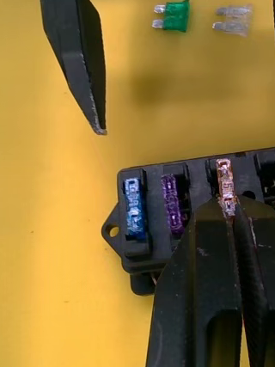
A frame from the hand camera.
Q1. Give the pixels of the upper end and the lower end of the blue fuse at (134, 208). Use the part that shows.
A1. (132, 178) and (137, 240)

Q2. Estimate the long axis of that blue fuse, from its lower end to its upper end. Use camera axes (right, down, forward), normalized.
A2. x=-0.09, y=-0.86, z=0.51

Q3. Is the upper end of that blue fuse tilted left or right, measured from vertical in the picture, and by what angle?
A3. left by 5°

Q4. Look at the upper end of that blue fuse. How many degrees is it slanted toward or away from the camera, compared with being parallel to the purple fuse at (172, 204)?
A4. away from the camera by 13°

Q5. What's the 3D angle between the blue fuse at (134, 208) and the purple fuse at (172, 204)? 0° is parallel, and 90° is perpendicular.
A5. 13°

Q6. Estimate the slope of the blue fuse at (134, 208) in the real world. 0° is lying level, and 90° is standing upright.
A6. 10°

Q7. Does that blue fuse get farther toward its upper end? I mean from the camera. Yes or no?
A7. yes

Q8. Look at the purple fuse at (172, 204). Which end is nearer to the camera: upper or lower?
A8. the lower end

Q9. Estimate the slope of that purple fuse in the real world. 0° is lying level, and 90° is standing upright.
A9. 3°

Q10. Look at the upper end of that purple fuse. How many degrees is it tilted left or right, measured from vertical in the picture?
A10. left by 11°

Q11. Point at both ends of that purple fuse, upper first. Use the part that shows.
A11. (166, 174) and (178, 235)

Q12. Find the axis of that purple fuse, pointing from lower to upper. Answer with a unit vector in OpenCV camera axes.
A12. x=-0.15, y=-0.94, z=0.30

